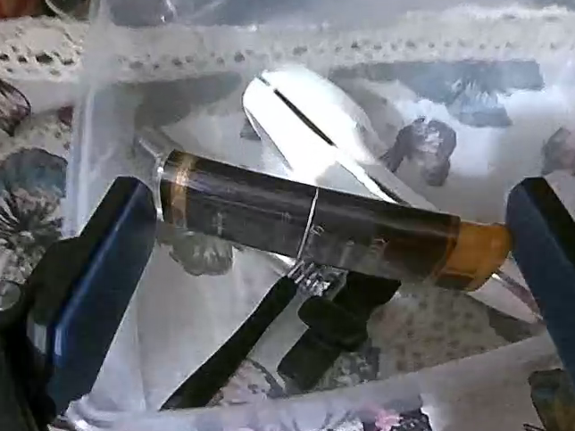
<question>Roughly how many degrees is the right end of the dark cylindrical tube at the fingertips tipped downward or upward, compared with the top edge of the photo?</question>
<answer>Down by 14 degrees</answer>
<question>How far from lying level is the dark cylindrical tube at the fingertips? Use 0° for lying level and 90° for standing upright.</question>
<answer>4 degrees</answer>
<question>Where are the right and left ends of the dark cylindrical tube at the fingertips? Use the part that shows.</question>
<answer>506,264 and 155,179</answer>
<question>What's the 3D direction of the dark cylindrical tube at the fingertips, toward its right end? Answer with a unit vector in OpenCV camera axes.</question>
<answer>[0.97, 0.25, 0.03]</answer>
